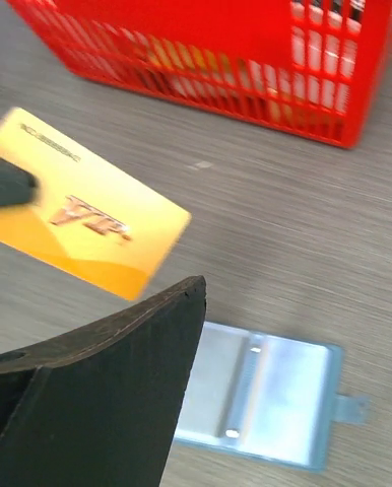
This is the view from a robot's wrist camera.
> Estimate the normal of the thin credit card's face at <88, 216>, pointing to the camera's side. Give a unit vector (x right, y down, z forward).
[0.21, 0.10, -0.97]
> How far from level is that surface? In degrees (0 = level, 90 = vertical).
42°
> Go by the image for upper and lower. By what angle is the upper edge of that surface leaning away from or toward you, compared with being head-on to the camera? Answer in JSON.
{"direction": "toward", "degrees": 3}
